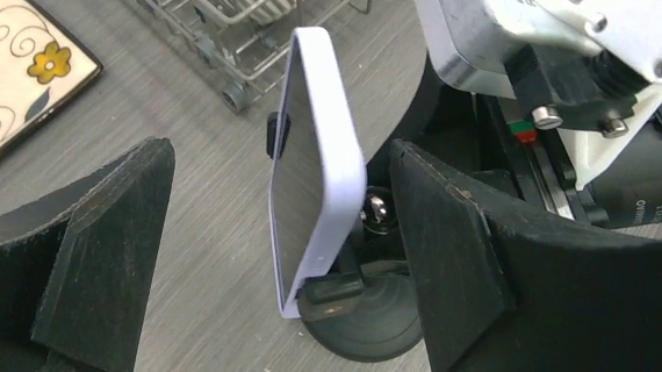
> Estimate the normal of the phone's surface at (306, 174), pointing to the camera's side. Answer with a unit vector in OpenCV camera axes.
(-0.97, 0.07, -0.22)
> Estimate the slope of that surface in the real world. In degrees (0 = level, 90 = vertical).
82 degrees
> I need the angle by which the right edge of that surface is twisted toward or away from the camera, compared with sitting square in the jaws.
toward the camera by 82 degrees
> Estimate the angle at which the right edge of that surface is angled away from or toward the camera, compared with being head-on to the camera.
toward the camera by 80 degrees
